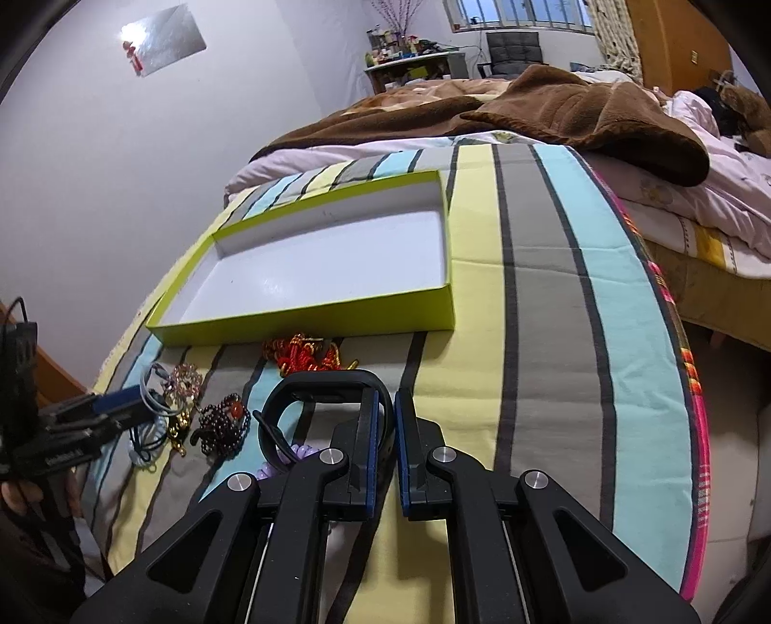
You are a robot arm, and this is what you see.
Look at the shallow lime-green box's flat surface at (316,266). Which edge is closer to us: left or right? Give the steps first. Normal (right, down, forward): (-0.27, -0.64, -0.72)
Result: right
